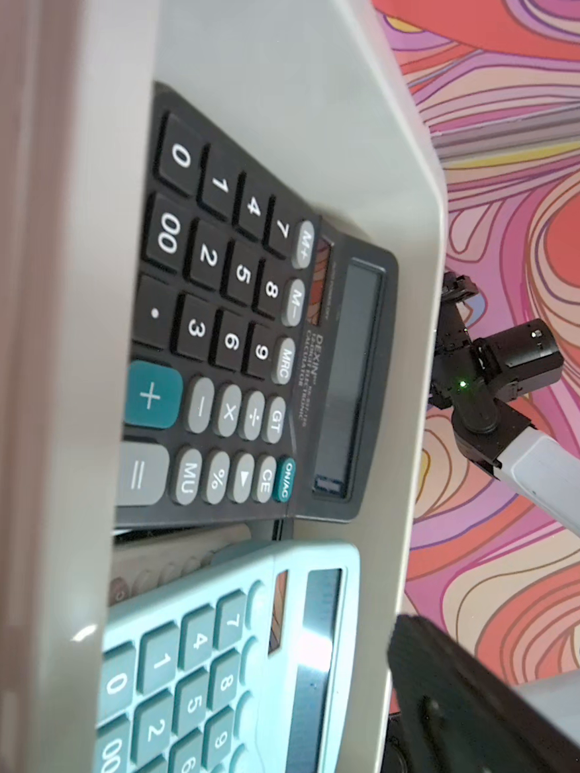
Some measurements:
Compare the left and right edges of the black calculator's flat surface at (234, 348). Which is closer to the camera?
left
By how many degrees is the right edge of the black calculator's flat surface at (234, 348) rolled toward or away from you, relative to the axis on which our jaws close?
41° away
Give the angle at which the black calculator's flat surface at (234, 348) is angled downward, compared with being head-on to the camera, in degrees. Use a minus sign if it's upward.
3
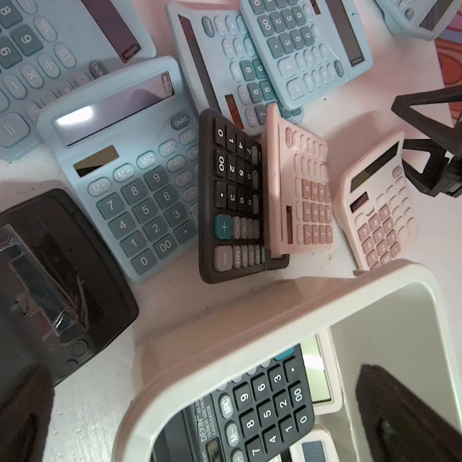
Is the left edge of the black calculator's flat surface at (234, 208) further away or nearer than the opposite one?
nearer
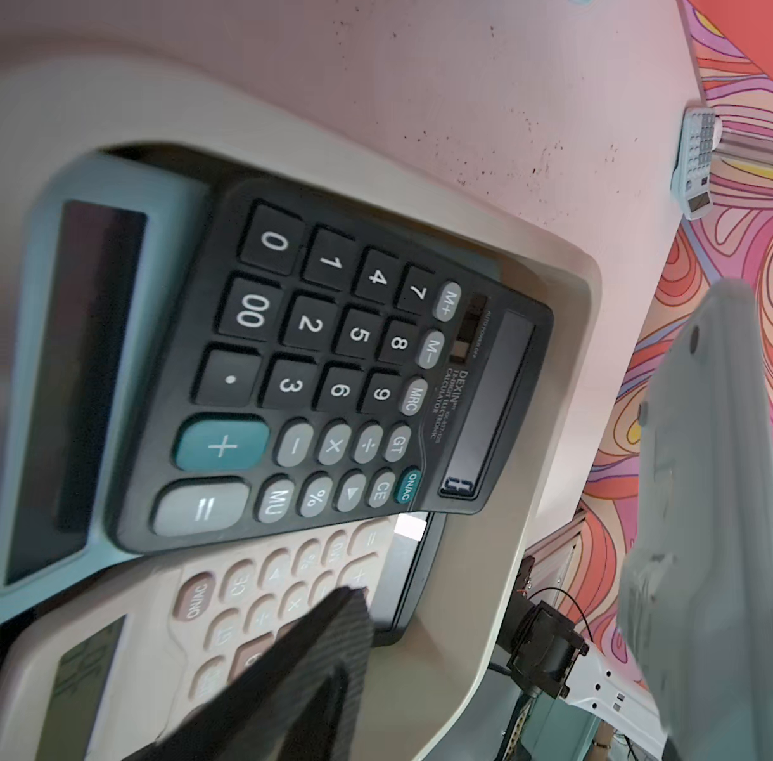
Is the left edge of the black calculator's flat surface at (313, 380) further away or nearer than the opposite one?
nearer
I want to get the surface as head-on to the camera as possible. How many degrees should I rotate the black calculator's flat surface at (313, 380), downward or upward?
turn it 23° up
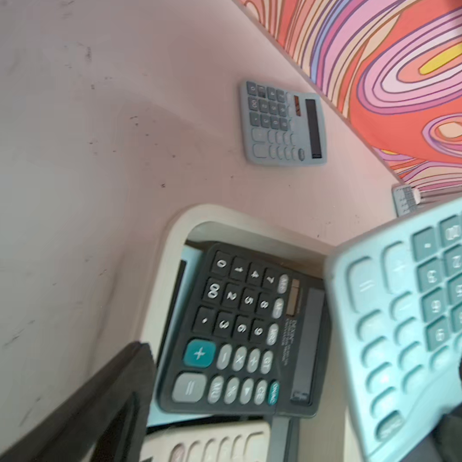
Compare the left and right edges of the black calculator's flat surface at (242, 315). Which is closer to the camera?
left
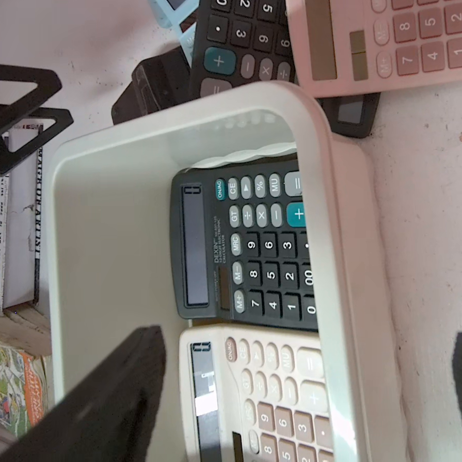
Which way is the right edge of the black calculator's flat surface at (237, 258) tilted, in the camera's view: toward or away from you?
toward
